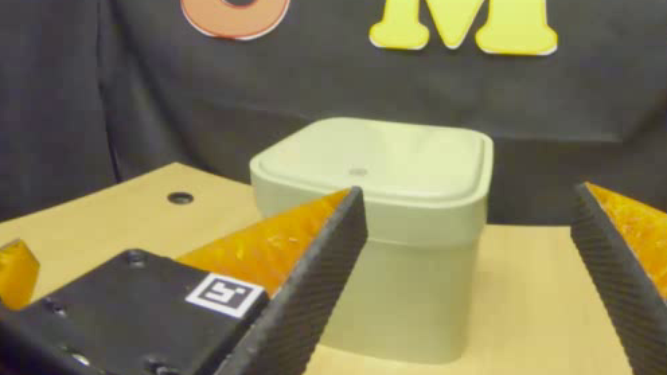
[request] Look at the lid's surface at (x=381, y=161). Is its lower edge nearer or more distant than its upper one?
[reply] nearer
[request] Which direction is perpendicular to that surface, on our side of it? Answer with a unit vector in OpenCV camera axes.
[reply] [-0.01, -0.89, -0.46]
